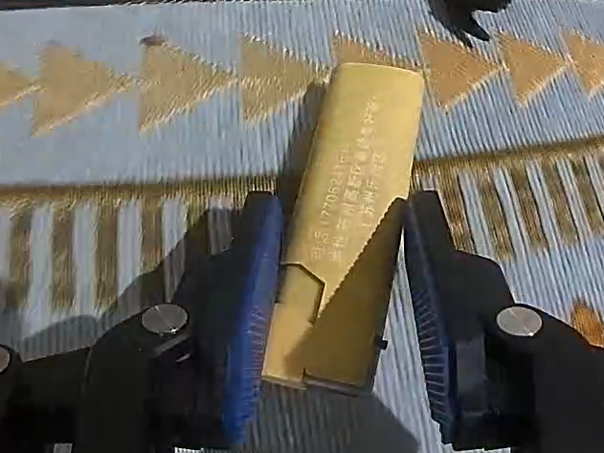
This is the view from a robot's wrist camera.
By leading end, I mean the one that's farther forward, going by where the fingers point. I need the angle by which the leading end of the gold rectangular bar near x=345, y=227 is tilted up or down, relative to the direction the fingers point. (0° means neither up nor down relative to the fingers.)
40 degrees up
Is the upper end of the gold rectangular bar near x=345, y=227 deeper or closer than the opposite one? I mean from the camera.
Deeper
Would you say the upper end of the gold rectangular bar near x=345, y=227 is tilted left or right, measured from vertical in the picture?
Right
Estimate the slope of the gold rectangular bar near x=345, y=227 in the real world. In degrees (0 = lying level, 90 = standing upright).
3 degrees
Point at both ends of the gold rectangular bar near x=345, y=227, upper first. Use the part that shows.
x=369, y=61 and x=320, y=392
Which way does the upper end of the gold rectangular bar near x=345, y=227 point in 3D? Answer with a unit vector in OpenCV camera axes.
[0.17, -0.94, 0.30]
